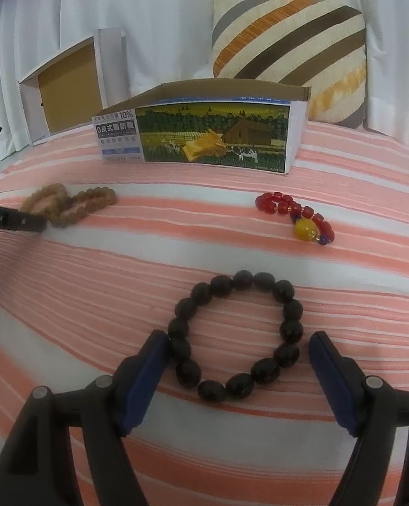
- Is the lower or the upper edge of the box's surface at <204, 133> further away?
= Lower
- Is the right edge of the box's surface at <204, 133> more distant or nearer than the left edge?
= Nearer
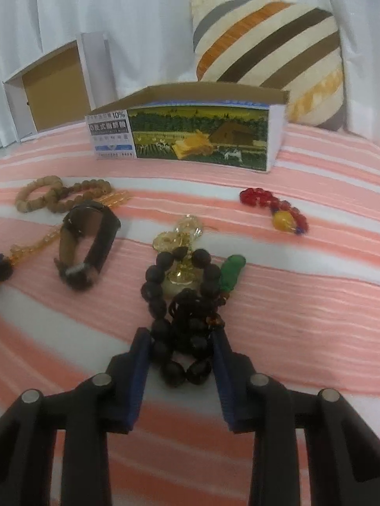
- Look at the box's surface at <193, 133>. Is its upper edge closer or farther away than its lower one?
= Closer
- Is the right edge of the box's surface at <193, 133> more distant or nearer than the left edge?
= Nearer
